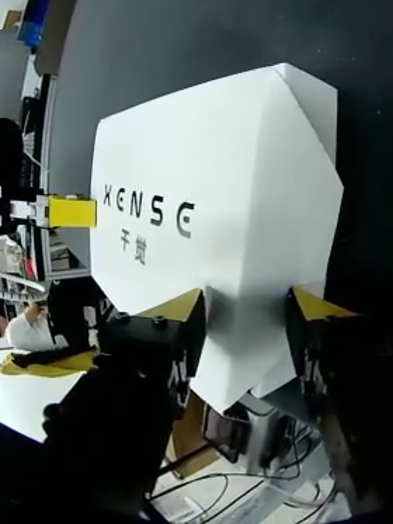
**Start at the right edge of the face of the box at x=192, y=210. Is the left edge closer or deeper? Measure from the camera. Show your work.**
Normal (right, down, forward): x=-0.80, y=0.12, z=-0.59
Result: Deeper.

